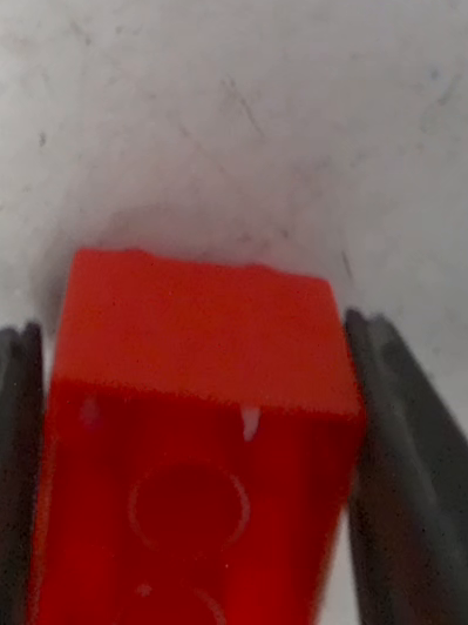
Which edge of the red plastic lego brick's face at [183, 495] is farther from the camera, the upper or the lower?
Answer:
the lower edge
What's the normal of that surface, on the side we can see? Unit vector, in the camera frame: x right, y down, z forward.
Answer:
(0.07, 0.61, -0.79)
